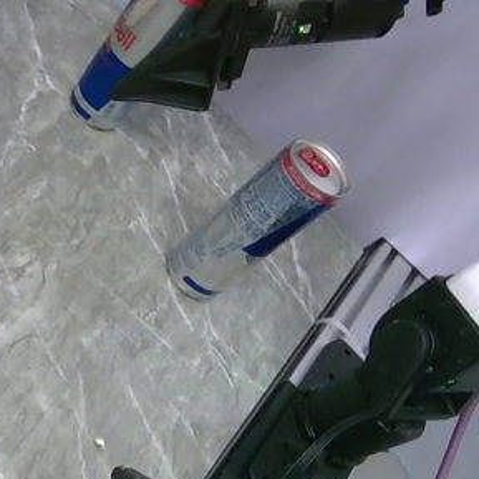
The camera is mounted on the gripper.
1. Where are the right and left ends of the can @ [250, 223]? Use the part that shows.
[334, 152] and [177, 286]
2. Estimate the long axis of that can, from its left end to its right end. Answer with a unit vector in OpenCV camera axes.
[0.64, -0.57, -0.51]
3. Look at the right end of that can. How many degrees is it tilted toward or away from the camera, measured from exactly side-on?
toward by 30 degrees
